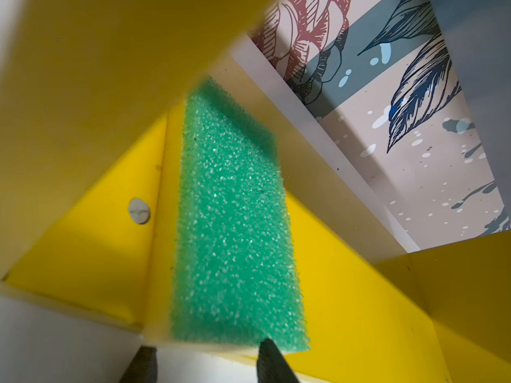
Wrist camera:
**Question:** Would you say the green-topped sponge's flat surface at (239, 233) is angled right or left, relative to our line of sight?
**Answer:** Right

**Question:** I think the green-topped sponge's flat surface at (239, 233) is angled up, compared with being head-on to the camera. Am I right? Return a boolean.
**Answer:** True

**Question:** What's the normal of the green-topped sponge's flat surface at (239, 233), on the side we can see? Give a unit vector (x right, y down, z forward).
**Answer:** (0.75, -0.38, -0.54)

